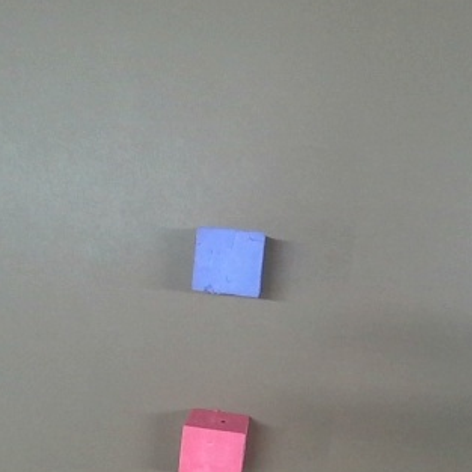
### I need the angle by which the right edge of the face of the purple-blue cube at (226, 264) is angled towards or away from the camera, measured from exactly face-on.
towards the camera by 2°

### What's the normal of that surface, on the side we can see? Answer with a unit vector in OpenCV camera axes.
(-0.03, -0.03, -1.00)

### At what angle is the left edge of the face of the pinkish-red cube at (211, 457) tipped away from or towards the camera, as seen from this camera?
away from the camera by 7°

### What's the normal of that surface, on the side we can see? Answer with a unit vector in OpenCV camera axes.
(-0.08, -0.04, -1.00)

